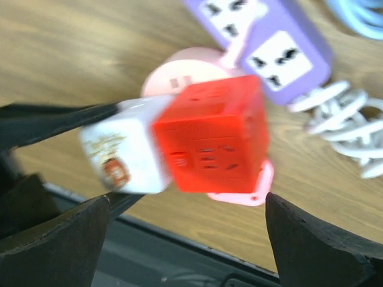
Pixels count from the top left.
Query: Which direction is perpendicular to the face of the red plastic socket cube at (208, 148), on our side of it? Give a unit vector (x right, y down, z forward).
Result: (-0.26, 0.52, -0.82)
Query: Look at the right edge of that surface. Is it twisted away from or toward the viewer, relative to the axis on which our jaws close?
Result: Toward.
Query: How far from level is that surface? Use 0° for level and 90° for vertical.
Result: 7°.
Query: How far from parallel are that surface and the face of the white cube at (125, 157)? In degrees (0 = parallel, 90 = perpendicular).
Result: 10°.
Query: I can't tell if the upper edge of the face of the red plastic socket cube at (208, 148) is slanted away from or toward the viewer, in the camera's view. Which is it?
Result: Toward.
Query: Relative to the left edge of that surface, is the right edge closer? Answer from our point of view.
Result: Yes.
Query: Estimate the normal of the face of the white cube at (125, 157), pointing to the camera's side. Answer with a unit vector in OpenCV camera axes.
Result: (-0.35, 0.38, -0.86)
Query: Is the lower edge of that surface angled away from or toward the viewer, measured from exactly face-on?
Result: Away.
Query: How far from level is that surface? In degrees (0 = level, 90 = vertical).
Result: 10°.
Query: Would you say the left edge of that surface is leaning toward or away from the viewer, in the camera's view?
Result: Away.
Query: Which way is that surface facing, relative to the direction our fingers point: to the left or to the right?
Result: Left.
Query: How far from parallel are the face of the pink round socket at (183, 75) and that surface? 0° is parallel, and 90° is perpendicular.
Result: 2°.
